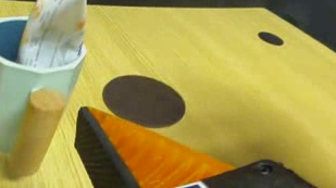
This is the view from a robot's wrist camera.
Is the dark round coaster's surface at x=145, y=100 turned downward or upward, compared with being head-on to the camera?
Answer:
up
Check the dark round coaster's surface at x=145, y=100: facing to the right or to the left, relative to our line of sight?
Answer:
right
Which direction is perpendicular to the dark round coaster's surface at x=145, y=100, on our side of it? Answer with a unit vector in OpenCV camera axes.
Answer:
(0.39, -0.72, -0.58)
